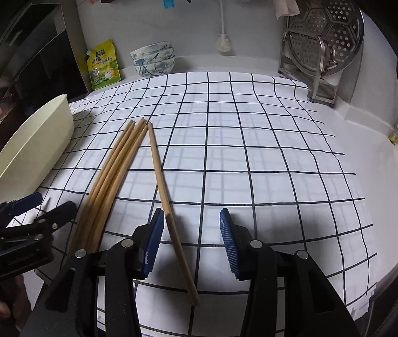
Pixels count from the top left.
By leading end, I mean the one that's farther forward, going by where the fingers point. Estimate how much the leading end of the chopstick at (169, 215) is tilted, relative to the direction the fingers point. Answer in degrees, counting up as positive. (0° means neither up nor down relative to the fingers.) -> 35
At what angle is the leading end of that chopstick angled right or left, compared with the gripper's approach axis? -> Left by 20°.
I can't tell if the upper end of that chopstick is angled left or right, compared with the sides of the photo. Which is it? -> Left.
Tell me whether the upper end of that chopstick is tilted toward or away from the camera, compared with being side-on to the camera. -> Away.
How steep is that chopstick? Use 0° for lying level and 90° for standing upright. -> 1°.
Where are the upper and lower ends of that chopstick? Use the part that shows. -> (149, 122) and (196, 305)
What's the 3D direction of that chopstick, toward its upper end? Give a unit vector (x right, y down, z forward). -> x=-0.32, y=-0.70, z=0.64
